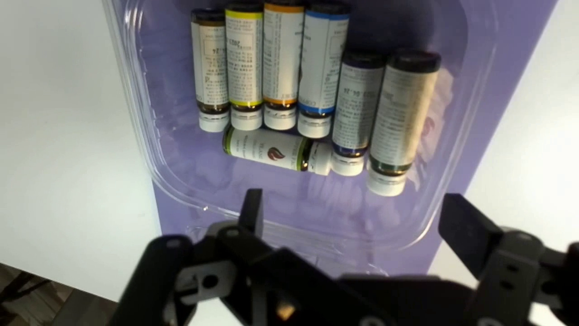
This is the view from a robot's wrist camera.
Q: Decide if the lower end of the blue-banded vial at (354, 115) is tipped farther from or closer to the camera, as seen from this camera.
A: farther from the camera
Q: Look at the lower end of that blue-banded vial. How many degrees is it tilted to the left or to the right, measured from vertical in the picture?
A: to the left by 8 degrees
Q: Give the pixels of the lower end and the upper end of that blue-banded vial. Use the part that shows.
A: (346, 175) and (363, 51)
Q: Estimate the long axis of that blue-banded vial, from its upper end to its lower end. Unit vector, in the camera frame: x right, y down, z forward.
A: (-0.02, 0.85, 0.53)
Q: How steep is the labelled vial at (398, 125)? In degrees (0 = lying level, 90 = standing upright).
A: 1 degree
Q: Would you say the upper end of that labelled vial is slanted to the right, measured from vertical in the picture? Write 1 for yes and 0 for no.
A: 1
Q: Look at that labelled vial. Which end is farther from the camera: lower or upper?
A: the lower end
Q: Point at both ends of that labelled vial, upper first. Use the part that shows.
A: (416, 49) and (380, 195)
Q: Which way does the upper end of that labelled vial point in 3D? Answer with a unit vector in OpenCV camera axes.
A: (0.04, -0.83, -0.55)
